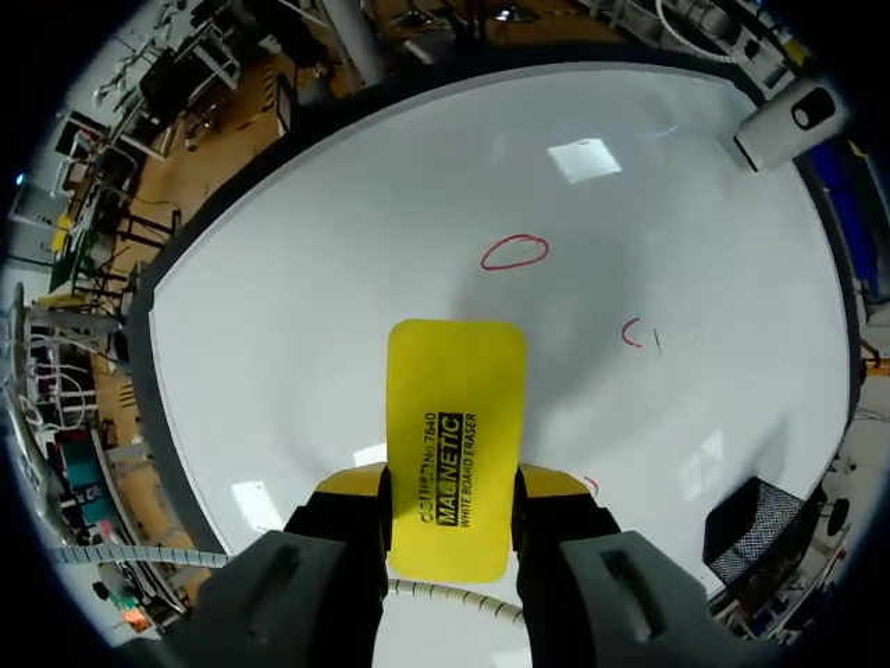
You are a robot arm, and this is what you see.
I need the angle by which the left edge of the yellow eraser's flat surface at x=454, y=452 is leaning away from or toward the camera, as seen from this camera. Away from the camera by 3 deg
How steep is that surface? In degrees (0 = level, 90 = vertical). 4 deg
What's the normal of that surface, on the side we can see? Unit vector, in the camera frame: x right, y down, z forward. x=-0.08, y=-0.09, z=-0.99
